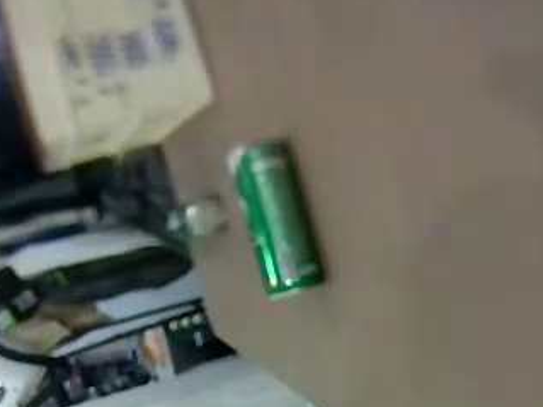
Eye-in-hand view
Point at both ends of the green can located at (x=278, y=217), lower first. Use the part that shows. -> (x=296, y=292) and (x=258, y=142)
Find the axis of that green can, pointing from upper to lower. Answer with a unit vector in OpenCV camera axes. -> (0.24, 0.97, -0.05)
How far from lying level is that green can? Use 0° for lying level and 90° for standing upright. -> 1 deg
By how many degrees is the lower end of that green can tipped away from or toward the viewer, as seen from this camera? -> 1 deg toward
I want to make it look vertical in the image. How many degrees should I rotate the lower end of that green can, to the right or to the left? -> turn it 14 deg left
